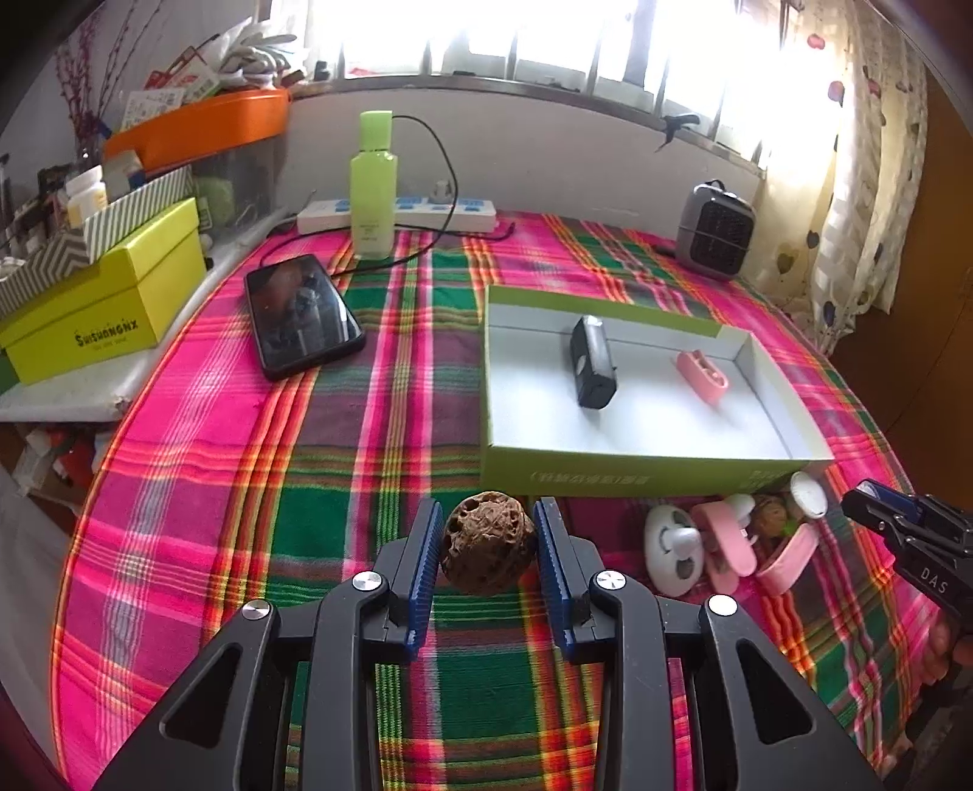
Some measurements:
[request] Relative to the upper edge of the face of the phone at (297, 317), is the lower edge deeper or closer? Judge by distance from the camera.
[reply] Closer
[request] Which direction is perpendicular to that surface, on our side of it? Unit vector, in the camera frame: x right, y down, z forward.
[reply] (0.14, -0.68, -0.72)
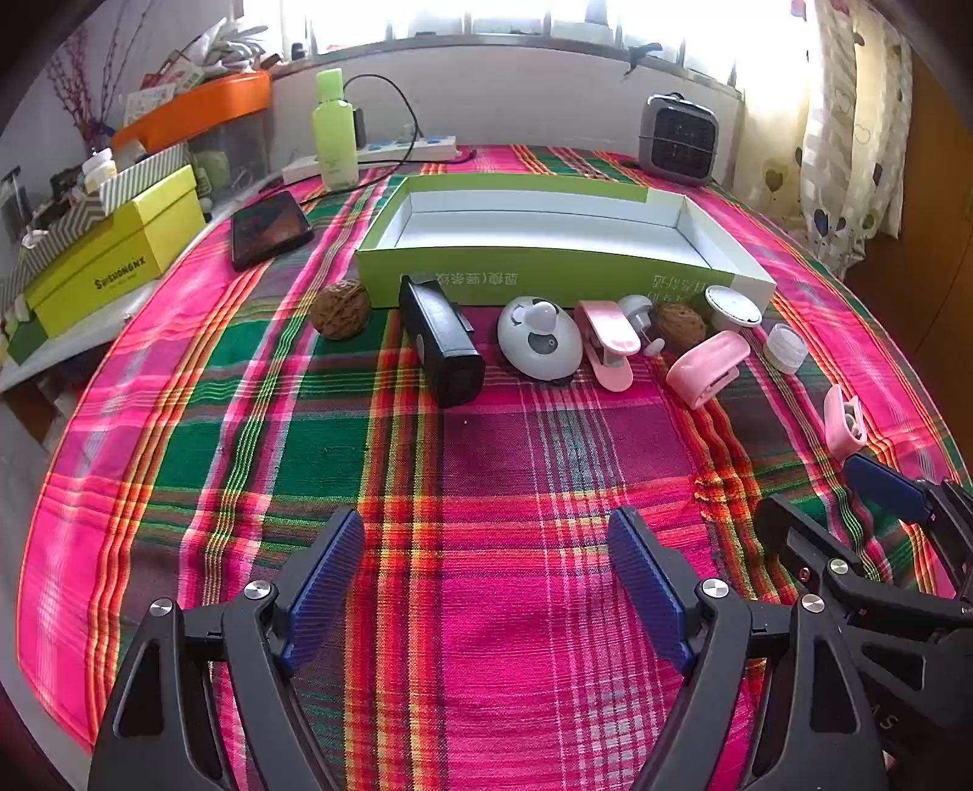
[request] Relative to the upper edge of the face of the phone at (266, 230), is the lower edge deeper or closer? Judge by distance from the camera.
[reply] Closer
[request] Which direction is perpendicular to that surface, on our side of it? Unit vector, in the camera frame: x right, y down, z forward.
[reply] (0.02, -0.62, -0.79)
